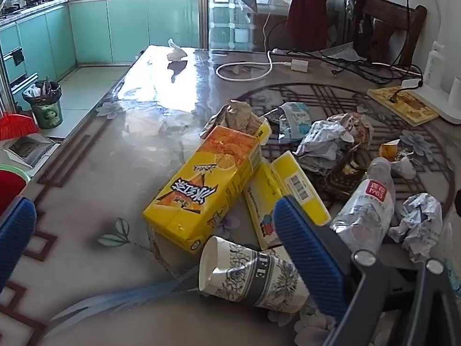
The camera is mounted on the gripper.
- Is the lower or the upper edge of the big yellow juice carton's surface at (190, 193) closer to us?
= lower
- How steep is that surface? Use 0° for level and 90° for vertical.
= 17°
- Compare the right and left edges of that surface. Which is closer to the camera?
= right
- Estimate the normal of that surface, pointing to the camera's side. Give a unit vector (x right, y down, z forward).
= (-0.13, -0.60, -0.79)
